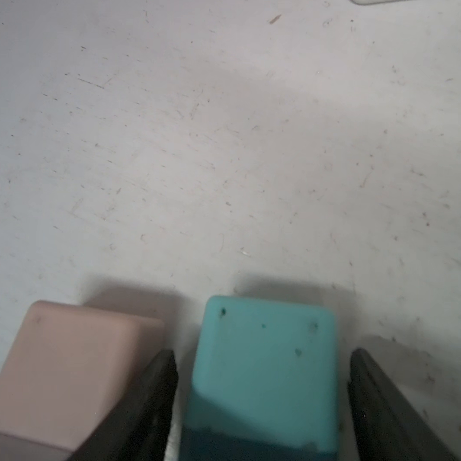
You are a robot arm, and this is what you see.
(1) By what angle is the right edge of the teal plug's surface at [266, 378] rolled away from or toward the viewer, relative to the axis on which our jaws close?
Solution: 6 degrees toward.
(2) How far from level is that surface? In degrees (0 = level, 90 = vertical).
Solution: 8 degrees.
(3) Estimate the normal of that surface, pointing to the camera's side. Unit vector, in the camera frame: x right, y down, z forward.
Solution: [-0.20, -0.41, -0.89]
